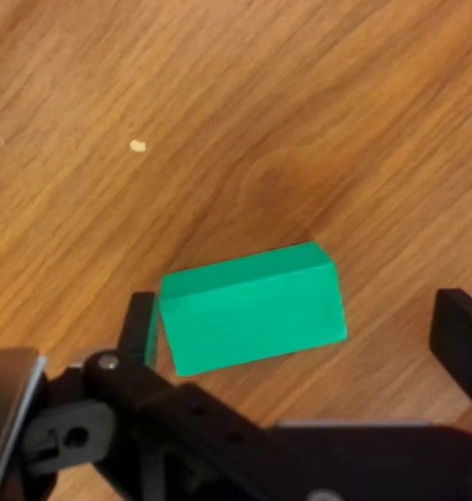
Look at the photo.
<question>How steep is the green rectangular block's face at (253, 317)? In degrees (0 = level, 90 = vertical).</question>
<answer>4 degrees</answer>
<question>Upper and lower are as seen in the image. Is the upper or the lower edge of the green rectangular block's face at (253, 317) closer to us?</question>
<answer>upper</answer>
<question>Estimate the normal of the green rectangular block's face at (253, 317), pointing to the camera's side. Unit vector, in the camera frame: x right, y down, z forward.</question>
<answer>(0.07, 0.21, -0.98)</answer>
